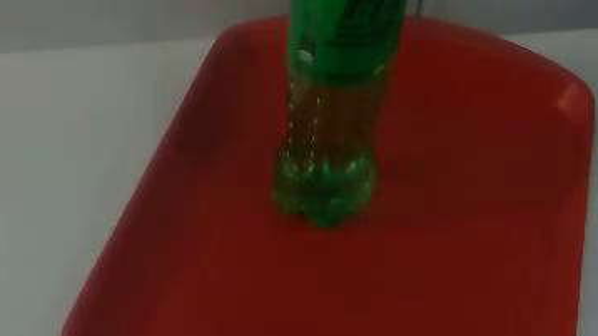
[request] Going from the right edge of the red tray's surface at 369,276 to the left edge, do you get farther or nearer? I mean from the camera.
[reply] Nearer.
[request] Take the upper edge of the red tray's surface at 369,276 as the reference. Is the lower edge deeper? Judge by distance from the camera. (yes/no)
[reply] No.
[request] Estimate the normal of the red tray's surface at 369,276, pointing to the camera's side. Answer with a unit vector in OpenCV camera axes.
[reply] [0.10, -0.80, -0.59]
